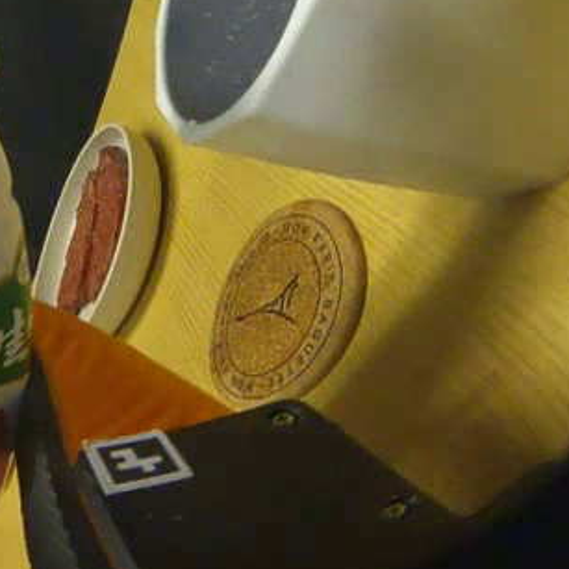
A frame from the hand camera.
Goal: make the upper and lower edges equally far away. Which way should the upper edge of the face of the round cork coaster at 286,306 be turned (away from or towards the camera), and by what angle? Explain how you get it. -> Normal (right, down, forward): x=-0.79, y=-0.09, z=-0.60
Result: turn it towards the camera by 7 degrees
